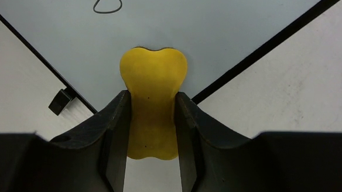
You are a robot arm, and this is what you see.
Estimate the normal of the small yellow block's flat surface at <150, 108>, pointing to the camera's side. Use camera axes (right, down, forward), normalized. x=0.03, y=0.33, z=-0.94
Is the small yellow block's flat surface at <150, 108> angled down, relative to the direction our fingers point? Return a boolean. false
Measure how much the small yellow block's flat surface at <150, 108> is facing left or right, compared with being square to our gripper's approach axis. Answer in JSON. {"direction": "left", "degrees": 3}
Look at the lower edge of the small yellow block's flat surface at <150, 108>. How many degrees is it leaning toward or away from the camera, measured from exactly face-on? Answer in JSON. {"direction": "away", "degrees": 22}
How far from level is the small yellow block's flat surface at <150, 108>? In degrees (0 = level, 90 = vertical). 16°
